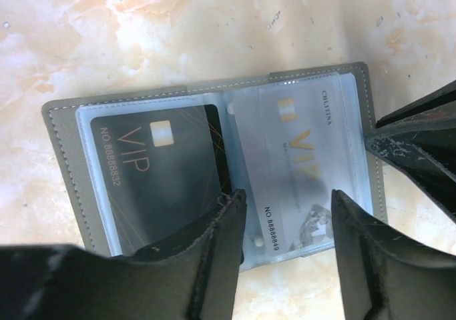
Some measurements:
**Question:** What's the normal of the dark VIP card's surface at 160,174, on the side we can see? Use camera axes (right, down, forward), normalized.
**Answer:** (0.30, 0.05, -0.95)

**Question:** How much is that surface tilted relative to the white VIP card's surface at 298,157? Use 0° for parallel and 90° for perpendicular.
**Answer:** 18 degrees

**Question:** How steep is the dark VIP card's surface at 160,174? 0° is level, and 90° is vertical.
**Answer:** 16 degrees

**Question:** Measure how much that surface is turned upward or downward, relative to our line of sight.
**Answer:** 6 degrees down

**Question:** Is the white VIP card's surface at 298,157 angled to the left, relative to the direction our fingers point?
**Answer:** no

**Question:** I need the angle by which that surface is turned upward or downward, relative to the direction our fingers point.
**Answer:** 44 degrees up

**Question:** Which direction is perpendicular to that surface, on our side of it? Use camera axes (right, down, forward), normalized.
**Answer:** (0.00, 0.11, -0.99)

